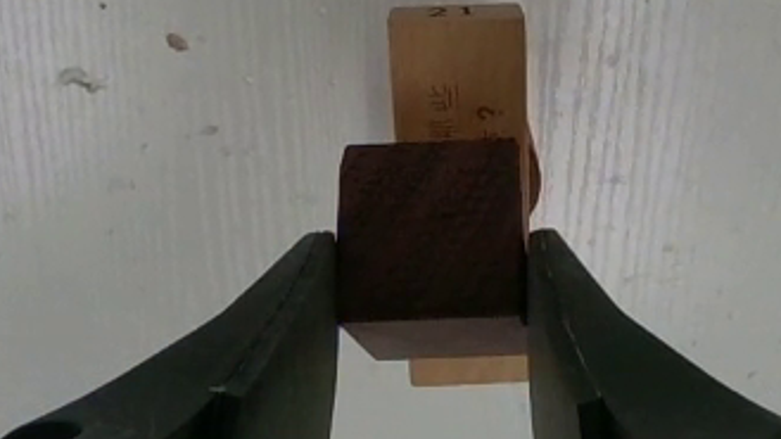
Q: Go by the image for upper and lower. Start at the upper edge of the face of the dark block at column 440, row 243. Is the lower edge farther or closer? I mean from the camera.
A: closer
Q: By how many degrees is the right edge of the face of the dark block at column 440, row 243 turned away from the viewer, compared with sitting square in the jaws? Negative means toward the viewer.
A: -2
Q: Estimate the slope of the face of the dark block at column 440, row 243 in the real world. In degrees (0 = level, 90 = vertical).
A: 37°
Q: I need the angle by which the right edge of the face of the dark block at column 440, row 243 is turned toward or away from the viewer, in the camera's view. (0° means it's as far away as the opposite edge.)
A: 5° toward the viewer
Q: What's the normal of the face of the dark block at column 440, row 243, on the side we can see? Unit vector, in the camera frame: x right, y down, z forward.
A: (-0.13, -0.22, -0.97)
